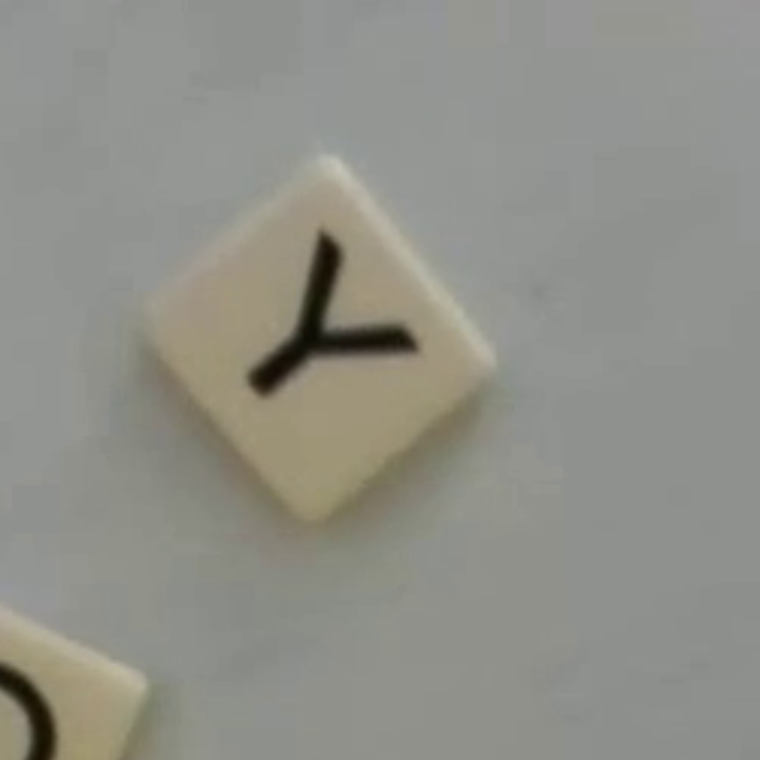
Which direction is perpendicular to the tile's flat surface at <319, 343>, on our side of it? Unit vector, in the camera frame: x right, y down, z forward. [-0.11, -0.06, -0.99]
